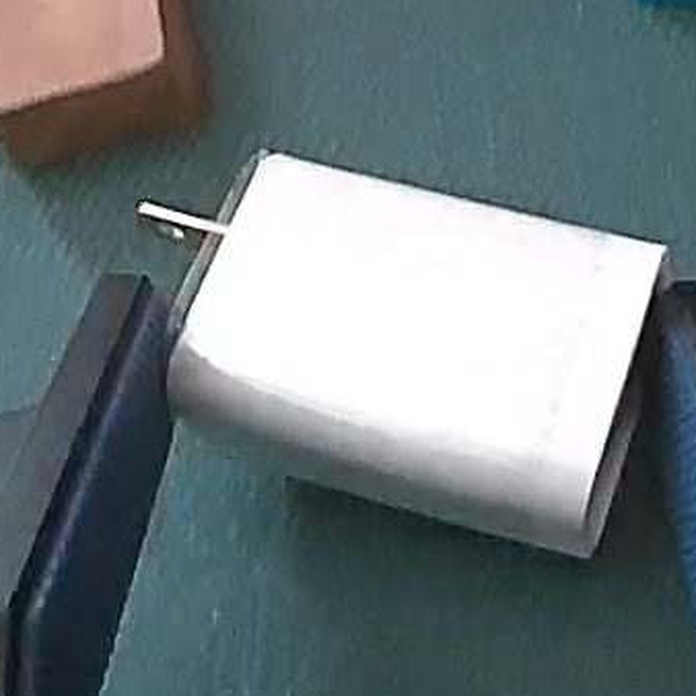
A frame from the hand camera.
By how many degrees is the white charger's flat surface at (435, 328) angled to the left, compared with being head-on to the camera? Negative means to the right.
7
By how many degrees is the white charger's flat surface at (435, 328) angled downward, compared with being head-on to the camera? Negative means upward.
-24
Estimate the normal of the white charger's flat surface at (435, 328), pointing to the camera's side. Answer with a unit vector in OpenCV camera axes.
[-0.17, -0.39, -0.91]
